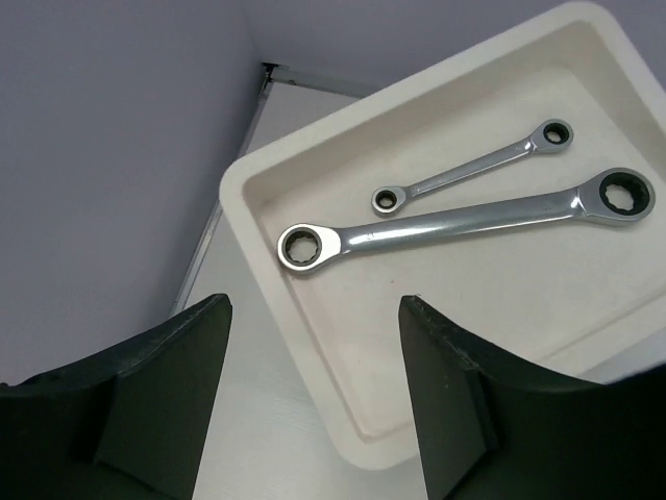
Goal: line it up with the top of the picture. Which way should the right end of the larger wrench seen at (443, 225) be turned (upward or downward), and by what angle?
Turn it down by 9 deg
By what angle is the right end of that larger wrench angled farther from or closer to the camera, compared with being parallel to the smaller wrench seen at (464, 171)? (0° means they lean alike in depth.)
Closer by 5 deg
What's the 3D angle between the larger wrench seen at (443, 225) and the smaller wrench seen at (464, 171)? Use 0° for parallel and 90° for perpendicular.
13 deg
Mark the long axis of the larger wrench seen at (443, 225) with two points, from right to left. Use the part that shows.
(653, 190) and (277, 253)
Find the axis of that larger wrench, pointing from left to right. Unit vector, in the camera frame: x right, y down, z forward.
(0.99, -0.16, -0.06)
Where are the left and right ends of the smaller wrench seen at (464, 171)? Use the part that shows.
(372, 207) and (572, 130)
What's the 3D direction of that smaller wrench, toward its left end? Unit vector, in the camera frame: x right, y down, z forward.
(-0.93, 0.36, -0.03)
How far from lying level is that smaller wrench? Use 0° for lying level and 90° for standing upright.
1 deg
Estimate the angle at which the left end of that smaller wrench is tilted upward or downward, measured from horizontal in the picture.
Down by 21 deg
